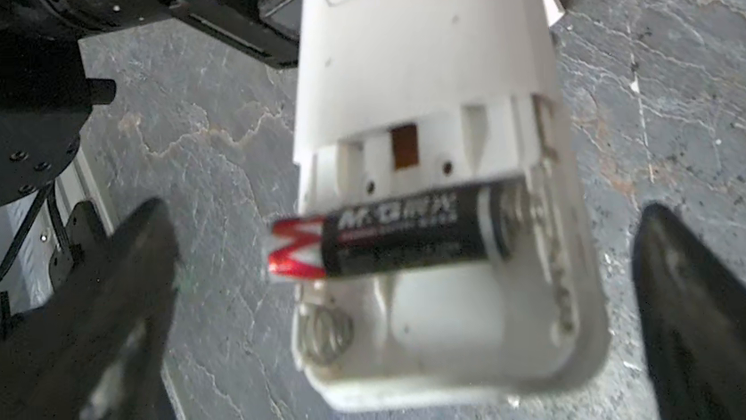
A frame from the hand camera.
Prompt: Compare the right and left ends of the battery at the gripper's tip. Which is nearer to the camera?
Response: right

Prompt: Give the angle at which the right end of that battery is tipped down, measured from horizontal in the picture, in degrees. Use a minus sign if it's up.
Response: -10

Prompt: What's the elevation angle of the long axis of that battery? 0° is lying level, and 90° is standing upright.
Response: 16 degrees

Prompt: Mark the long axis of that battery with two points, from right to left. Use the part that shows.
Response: (531, 211) and (266, 259)

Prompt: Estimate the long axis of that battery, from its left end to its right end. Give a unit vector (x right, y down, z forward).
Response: (0.89, -0.13, -0.44)

